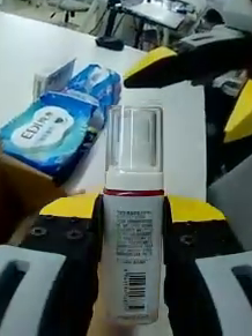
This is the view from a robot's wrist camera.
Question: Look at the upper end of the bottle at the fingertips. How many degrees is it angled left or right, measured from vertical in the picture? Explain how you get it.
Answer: Ends: upper (134, 106); lower (131, 324)
Result: 1 deg right.

